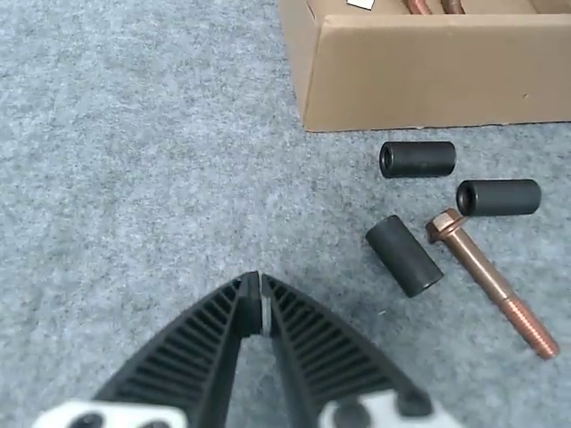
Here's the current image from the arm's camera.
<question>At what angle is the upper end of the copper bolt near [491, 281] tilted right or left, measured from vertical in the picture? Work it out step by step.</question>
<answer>Ends: upper [437, 215]; lower [553, 356]
Result: left by 40 deg</answer>
